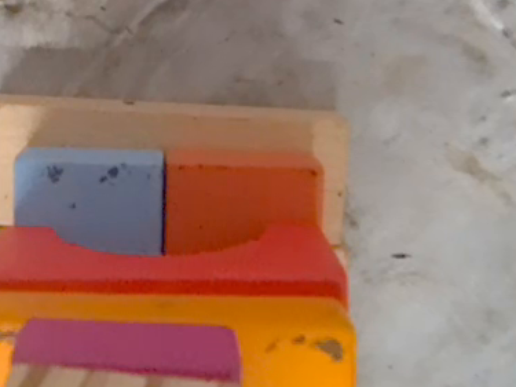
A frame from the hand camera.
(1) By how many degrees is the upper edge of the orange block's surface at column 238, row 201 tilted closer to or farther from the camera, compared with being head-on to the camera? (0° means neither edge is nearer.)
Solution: 6° closer to the camera
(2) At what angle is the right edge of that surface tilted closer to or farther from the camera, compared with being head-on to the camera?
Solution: 3° farther from the camera
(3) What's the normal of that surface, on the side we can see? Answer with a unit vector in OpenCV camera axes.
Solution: (0.07, 0.09, -0.99)
